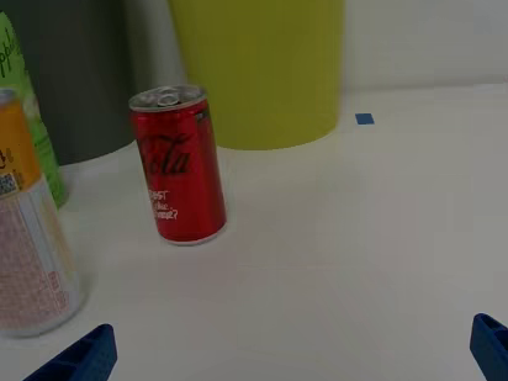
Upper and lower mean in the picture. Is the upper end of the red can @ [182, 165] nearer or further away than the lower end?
Nearer.
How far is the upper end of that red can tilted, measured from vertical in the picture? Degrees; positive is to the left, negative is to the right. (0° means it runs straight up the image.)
11
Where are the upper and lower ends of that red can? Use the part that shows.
[166, 86] and [197, 243]
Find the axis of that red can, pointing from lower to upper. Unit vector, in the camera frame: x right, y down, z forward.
x=-0.11, y=-0.88, z=-0.45
